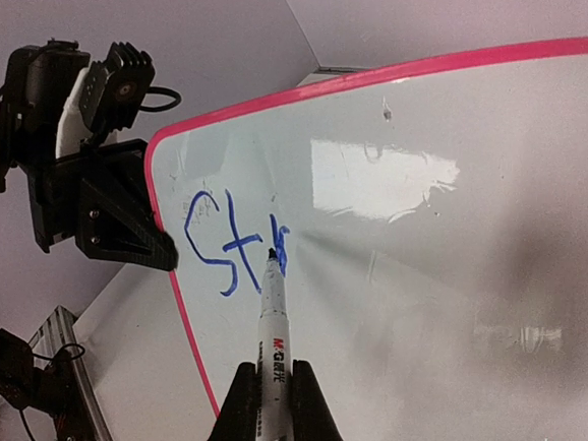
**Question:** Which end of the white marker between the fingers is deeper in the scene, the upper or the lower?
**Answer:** The upper end

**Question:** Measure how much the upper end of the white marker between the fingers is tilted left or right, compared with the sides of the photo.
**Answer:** 0°

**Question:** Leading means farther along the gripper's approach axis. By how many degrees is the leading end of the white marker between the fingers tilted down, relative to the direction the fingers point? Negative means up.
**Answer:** 2

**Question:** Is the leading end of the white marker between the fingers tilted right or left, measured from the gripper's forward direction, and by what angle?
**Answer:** 1° left

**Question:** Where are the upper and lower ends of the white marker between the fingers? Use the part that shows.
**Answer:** (272,249) and (274,440)

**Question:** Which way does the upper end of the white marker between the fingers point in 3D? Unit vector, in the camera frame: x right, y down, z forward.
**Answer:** [-0.06, -0.47, 0.88]

